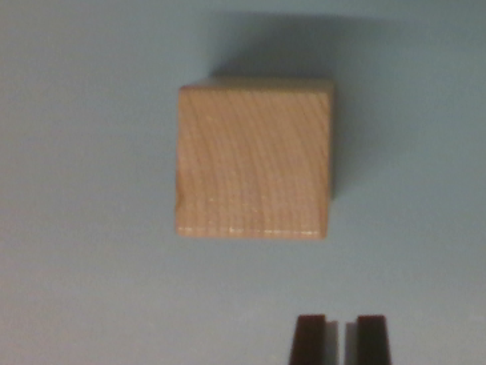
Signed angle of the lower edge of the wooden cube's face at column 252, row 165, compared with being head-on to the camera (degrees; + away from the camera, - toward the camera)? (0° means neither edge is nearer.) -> 10
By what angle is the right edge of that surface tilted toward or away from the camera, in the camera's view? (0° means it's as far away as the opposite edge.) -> 8° toward
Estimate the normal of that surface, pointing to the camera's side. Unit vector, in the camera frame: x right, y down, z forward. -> (-0.14, 0.19, -0.97)
